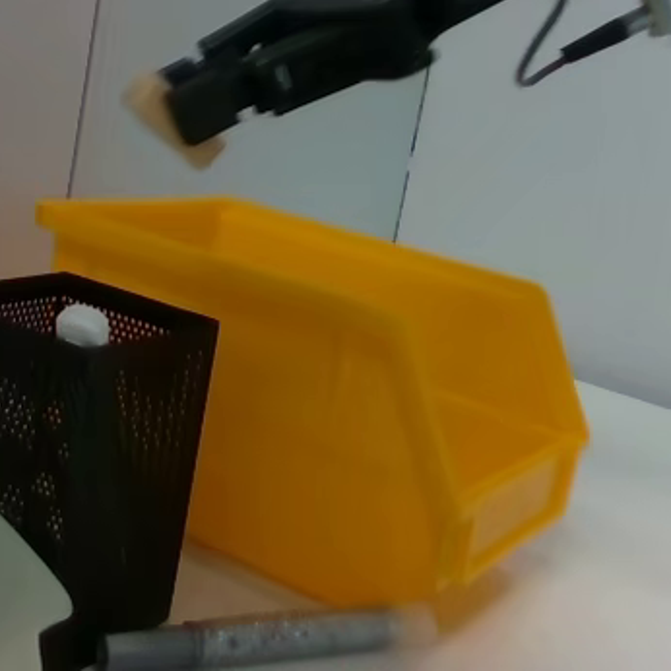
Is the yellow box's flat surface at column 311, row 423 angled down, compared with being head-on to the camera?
yes

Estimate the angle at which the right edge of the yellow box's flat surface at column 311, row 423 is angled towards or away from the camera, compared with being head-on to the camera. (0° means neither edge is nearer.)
towards by 34°

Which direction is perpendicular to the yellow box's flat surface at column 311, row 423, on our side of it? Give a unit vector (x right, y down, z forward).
x=-0.53, y=0.21, z=-0.82

